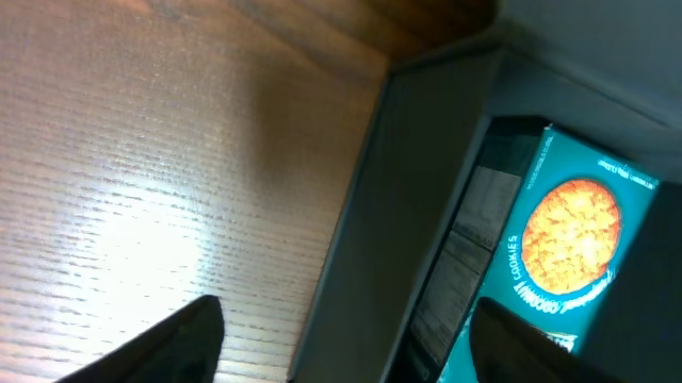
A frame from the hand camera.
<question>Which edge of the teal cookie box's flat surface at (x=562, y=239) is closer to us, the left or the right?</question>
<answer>The left edge.</answer>
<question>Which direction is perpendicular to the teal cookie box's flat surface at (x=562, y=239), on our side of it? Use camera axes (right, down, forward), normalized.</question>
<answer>x=0.23, y=0.19, z=-0.96</answer>
